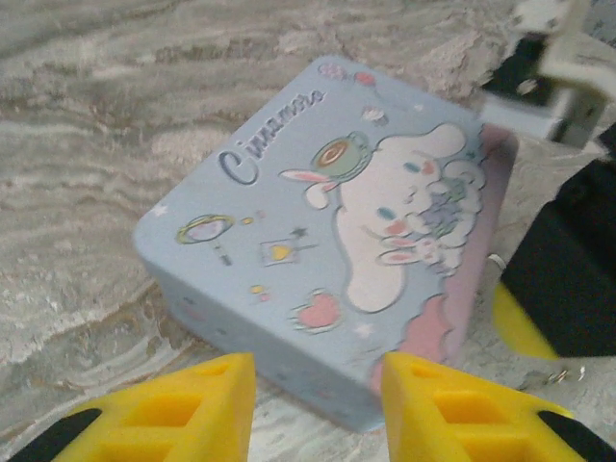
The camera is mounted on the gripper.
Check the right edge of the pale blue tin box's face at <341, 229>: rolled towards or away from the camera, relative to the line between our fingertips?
Away

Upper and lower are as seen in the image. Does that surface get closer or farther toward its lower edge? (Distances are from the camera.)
Closer

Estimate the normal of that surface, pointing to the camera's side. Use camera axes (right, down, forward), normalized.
x=0.12, y=-0.56, z=-0.82

